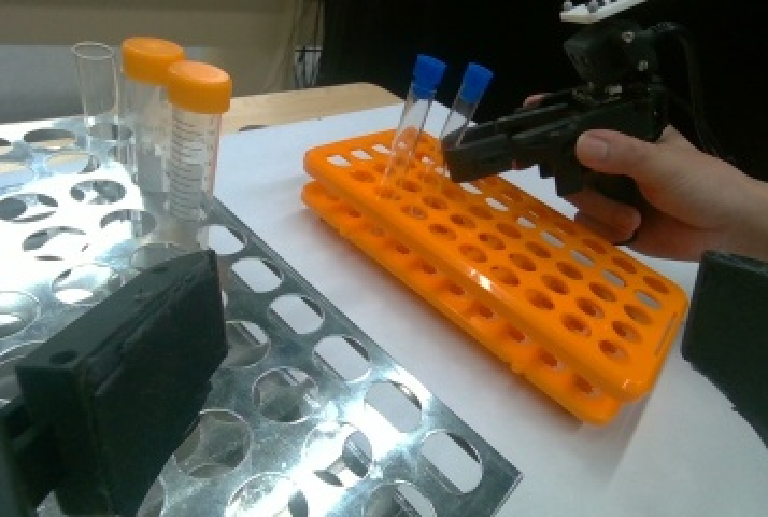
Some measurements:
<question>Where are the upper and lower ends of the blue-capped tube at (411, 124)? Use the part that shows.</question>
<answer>(434, 58) and (390, 186)</answer>
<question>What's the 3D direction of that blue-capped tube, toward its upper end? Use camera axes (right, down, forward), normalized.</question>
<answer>[0.28, -0.76, -0.59]</answer>
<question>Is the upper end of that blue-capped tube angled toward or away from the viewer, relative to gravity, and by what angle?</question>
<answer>toward the viewer by 1 degree</answer>
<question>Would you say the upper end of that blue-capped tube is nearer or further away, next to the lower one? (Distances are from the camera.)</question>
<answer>nearer</answer>
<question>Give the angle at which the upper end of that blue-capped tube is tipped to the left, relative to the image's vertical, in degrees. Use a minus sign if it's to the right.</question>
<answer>-19</answer>
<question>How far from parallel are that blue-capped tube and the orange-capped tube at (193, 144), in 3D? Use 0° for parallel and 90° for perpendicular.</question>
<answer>3 degrees</answer>
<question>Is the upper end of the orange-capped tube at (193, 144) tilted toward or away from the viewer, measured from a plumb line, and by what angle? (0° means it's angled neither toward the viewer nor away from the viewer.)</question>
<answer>toward the viewer by 4 degrees</answer>
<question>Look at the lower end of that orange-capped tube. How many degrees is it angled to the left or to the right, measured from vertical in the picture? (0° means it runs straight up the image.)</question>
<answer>to the left by 4 degrees</answer>
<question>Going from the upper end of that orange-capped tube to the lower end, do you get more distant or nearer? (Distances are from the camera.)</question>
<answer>more distant</answer>
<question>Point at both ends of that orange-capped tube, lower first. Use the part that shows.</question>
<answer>(187, 221) and (200, 63)</answer>
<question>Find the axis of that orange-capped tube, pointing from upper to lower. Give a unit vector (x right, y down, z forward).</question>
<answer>[-0.31, 0.73, 0.61]</answer>
